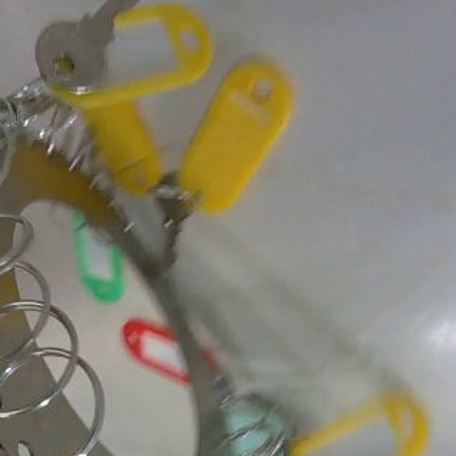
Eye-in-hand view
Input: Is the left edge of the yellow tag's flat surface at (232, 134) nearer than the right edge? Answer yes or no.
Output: No.
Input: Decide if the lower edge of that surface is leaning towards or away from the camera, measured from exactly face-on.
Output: Away.
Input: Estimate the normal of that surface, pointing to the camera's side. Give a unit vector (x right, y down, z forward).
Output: (-0.48, 0.34, -0.81)
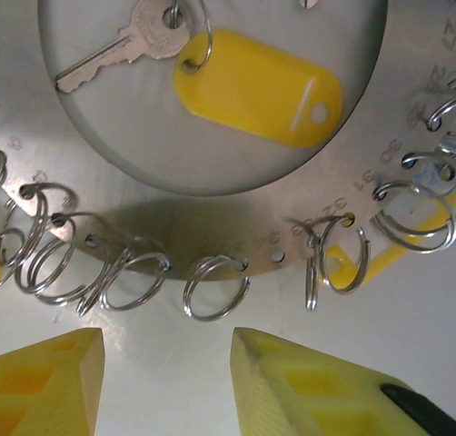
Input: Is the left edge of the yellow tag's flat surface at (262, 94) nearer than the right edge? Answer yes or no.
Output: Yes.
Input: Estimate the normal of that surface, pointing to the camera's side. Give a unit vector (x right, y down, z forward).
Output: (0.28, 0.30, -0.91)
